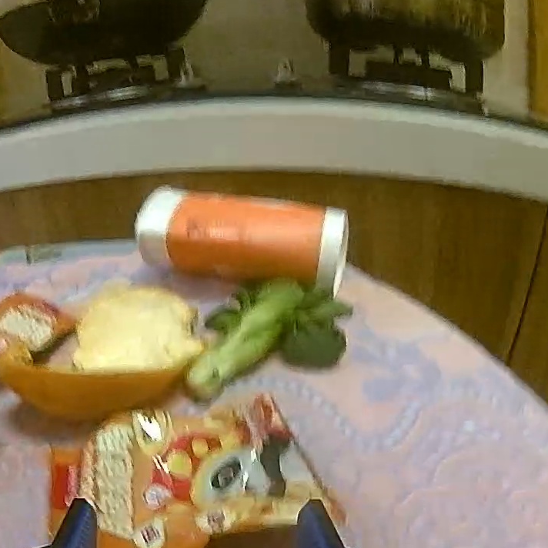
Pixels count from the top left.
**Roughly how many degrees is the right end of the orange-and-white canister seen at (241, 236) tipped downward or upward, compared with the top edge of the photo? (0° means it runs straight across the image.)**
down by 9°

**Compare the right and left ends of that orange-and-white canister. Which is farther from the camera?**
left

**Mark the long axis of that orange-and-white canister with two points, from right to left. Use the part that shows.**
(347, 255) and (135, 223)

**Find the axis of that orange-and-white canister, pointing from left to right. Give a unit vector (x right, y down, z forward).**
(0.98, 0.17, -0.11)

